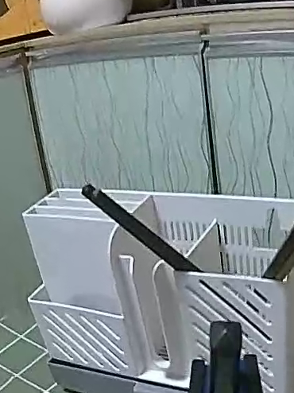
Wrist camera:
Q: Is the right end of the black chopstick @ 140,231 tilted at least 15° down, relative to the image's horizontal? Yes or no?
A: yes
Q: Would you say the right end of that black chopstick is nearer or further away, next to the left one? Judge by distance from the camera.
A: further away
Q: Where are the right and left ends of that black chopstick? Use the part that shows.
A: 197,276 and 83,186
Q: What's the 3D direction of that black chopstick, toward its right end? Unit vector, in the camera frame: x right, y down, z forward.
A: [0.70, 0.59, 0.39]
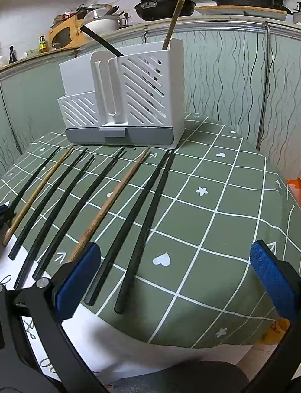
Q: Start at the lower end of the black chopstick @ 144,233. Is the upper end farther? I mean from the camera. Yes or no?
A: yes
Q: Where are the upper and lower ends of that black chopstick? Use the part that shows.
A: 173,152 and 117,313
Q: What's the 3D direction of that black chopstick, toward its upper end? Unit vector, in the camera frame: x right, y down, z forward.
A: [0.27, -0.68, 0.69]
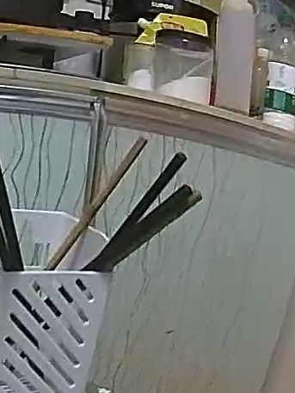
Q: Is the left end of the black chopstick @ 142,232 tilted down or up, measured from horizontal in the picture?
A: down
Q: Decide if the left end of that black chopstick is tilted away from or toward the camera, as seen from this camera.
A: away
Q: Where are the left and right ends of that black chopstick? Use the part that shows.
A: 88,276 and 196,189
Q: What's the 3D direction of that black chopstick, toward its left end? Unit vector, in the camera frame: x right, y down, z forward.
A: [-0.74, 0.62, 0.25]
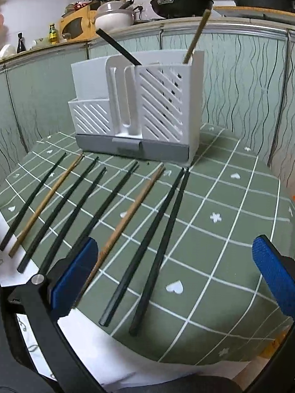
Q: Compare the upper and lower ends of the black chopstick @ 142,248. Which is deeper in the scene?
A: upper
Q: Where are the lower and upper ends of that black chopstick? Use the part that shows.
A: 101,325 and 184,168
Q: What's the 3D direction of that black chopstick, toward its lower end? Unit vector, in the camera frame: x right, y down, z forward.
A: [-0.42, 0.65, -0.63]
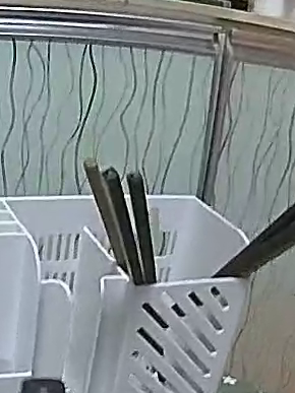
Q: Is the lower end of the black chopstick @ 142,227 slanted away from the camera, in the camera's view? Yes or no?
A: yes
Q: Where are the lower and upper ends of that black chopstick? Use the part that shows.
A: 150,284 and 134,170
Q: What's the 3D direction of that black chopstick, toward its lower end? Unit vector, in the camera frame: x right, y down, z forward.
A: [0.08, 0.66, 0.74]
